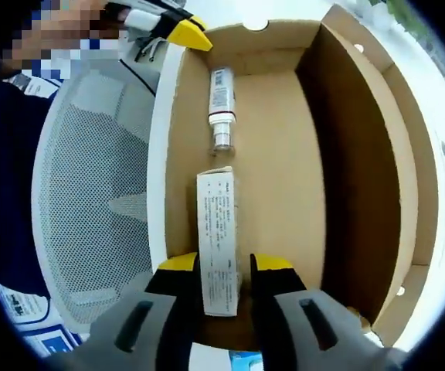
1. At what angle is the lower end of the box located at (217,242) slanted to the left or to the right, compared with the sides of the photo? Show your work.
Ends: lower (221,316); upper (215,167)
Result: 2° right
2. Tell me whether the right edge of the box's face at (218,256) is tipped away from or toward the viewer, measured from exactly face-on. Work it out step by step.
Normal (right, down, forward): (-0.22, -0.18, -0.96)
Result: toward
